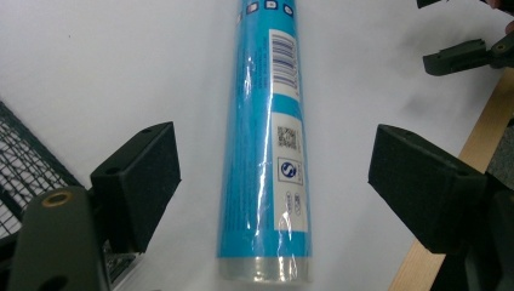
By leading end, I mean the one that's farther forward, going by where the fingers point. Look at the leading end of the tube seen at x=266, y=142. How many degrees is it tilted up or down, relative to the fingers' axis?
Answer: 49° up
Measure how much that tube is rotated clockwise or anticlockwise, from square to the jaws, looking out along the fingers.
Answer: 2° clockwise
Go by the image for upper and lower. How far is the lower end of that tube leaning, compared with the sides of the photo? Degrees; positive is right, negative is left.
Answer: -1
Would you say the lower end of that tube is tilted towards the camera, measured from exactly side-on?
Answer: Yes
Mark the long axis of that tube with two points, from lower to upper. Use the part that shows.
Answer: x=263, y=283 and x=269, y=0
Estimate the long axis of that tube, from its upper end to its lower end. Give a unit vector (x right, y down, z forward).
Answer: (-0.03, 0.92, -0.39)
